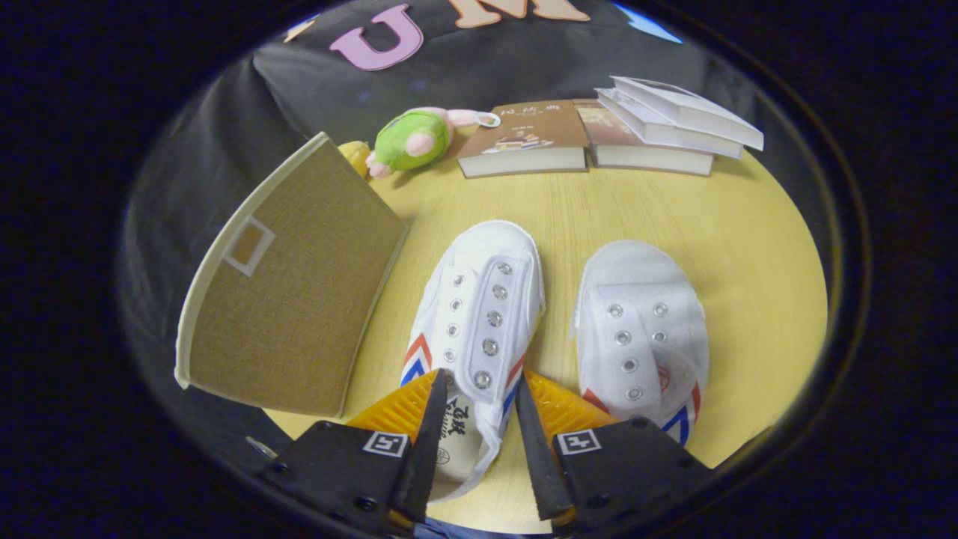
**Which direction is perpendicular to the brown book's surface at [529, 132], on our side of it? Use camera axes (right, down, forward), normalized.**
(-0.33, -0.51, -0.79)

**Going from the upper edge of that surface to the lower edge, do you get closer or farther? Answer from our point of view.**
closer

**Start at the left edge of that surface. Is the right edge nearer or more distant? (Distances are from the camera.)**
nearer

